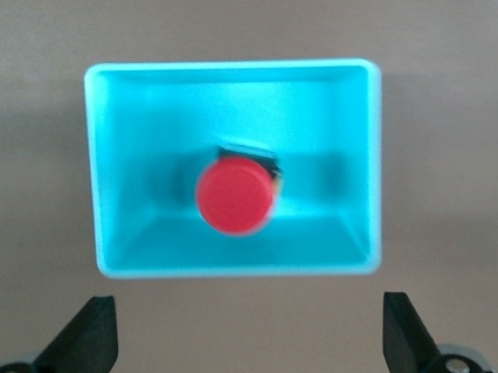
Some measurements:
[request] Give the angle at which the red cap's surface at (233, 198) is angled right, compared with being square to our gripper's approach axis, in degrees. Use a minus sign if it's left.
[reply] 1
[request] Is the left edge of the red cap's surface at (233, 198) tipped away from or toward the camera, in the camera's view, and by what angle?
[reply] 5° away
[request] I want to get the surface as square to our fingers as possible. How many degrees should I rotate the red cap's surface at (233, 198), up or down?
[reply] Turn it 1° up
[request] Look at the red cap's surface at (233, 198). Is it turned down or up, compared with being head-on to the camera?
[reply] Down
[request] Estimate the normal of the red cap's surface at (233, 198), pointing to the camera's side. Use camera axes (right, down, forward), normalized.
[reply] x=-0.06, y=0.22, z=-0.97
